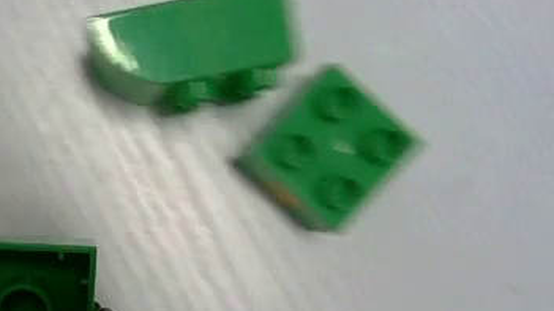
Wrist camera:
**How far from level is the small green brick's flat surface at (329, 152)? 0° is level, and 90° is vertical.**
0°

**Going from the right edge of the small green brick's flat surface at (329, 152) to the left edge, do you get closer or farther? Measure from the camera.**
Closer

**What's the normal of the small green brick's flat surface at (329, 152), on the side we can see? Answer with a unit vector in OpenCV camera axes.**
[0.31, -0.09, -0.95]

